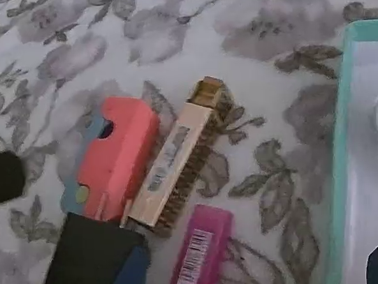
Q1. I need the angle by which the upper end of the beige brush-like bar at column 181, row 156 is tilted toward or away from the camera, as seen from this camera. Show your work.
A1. Ends: upper column 220, row 80; lower column 145, row 233
Axis, lower to upper (right, down, forward): [0.43, -0.85, 0.29]
Result: away from the camera by 16°

